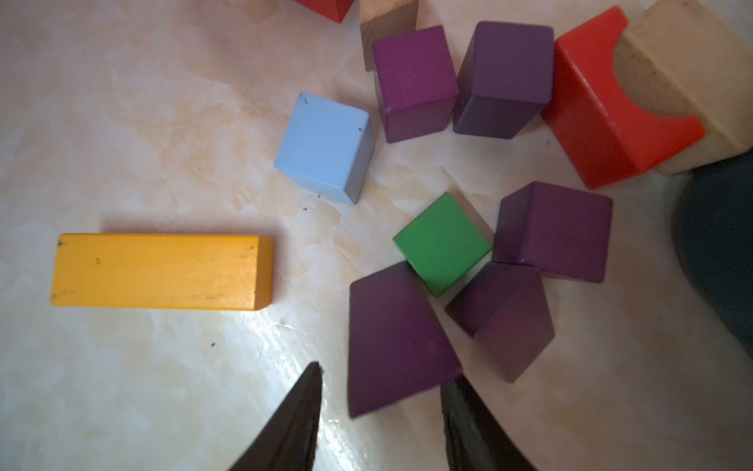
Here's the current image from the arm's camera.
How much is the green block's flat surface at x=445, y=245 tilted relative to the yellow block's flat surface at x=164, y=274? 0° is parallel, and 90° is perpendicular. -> 1 deg
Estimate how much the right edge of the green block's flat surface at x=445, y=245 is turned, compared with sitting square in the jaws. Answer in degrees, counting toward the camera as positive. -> 2
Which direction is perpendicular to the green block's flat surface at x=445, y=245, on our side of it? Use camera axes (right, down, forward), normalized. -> [-0.04, -0.08, -1.00]
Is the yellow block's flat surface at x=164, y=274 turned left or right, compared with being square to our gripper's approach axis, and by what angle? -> Left by 2 deg
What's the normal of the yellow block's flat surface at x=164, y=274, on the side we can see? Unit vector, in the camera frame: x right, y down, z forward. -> [-0.04, -0.06, -1.00]
